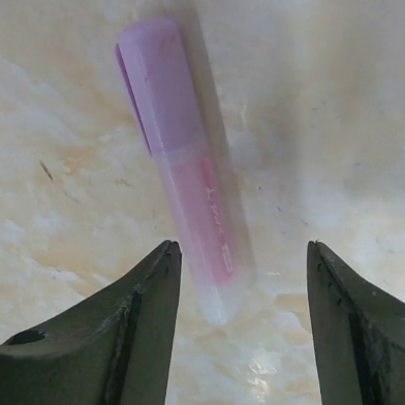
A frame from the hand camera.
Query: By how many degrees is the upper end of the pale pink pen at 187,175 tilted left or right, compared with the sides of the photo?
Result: left by 17 deg
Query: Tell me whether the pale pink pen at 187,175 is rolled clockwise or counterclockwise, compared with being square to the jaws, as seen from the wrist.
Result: counterclockwise
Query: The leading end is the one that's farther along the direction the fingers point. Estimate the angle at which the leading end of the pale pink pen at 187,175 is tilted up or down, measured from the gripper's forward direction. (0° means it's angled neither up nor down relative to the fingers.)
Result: up by 67 deg
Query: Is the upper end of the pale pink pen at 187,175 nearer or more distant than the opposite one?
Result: nearer
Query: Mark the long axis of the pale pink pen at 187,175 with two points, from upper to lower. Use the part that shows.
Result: 141,21 and 231,320
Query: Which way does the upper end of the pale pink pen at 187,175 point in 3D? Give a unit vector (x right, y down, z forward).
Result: [-0.25, -0.86, -0.44]
